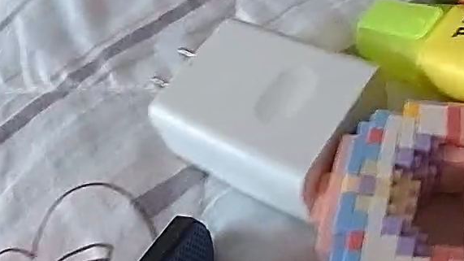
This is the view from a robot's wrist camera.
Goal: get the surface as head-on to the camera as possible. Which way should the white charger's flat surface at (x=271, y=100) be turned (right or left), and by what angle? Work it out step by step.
Normal (right, down, forward): (-0.31, -0.56, -0.77)
Result: Turn it 18° right
